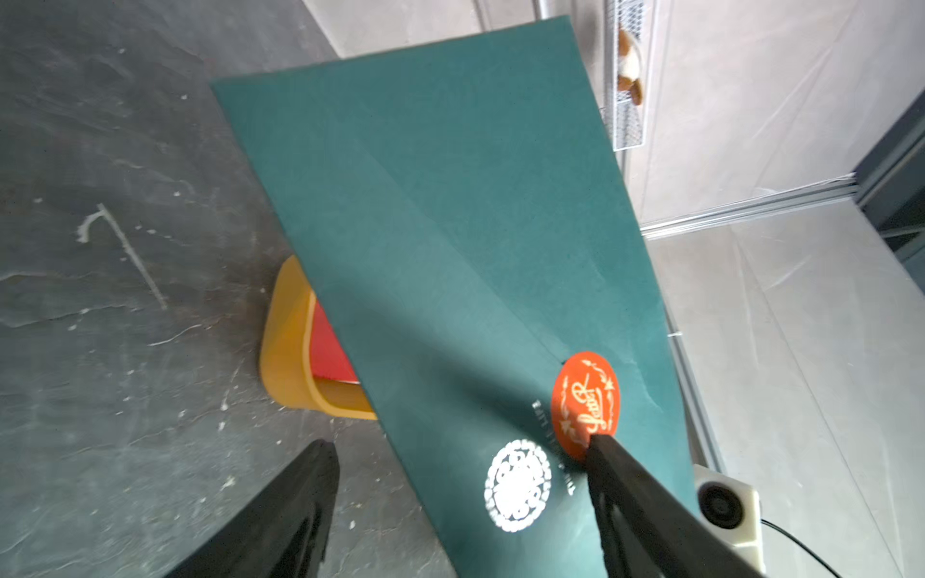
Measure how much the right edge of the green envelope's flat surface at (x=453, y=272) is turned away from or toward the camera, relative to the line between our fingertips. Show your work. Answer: Normal (right, down, forward): [0.46, -0.10, -0.88]
Line between the fingertips: [1.00, 0.00, 0.00]
Result: Away by 27 degrees
